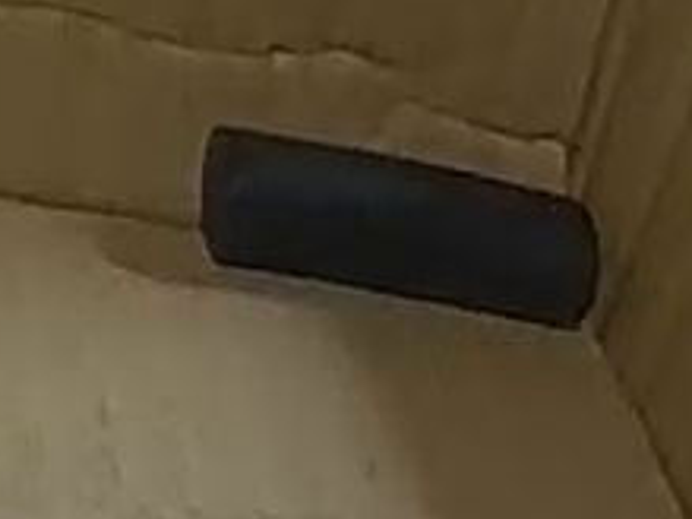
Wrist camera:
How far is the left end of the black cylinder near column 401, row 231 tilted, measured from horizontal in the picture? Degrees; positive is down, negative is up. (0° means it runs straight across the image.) -11
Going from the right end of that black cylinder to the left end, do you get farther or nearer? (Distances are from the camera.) Nearer
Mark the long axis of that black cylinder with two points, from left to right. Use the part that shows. column 197, row 197 and column 603, row 273
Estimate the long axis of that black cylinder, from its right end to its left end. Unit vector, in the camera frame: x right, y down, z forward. (-0.93, -0.09, -0.36)
